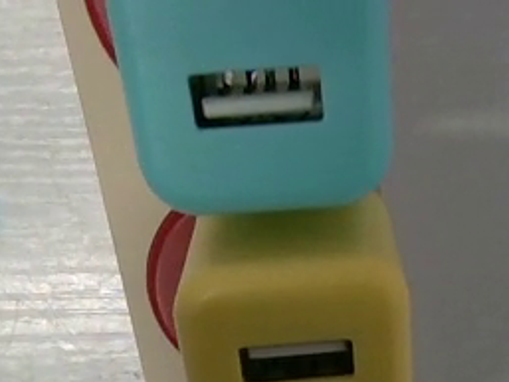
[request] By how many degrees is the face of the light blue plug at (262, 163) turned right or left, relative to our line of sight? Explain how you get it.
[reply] Normal (right, down, forward): x=-0.09, y=0.29, z=-0.95
Result: 5 deg left
